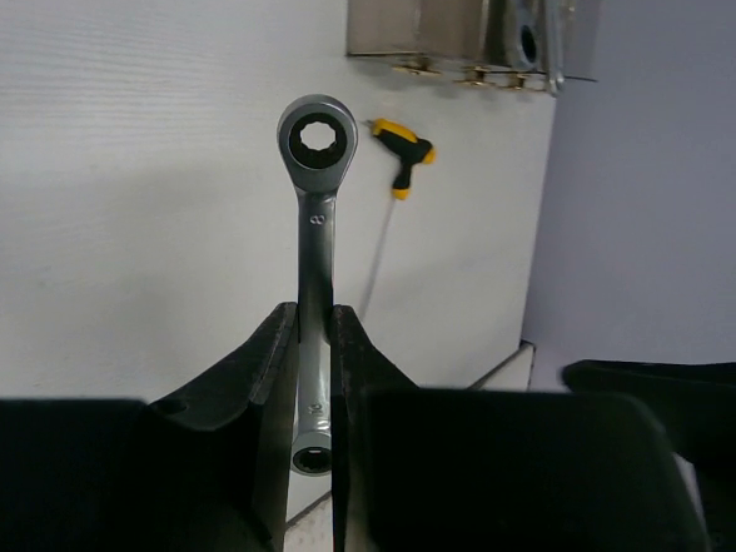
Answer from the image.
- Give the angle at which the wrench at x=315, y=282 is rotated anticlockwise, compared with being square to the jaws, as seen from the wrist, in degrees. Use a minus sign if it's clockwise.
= -2
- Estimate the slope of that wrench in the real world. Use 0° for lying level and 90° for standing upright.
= 9°
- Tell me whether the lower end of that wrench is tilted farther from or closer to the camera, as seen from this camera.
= Farther
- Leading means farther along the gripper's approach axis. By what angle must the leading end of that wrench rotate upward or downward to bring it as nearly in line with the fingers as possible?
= Turn it down by 70°
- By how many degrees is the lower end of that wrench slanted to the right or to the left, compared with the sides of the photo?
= Left by 1°
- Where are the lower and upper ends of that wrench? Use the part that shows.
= x=312, y=475 and x=318, y=95
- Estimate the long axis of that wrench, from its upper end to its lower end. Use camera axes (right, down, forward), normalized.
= (-0.07, 0.84, 0.53)
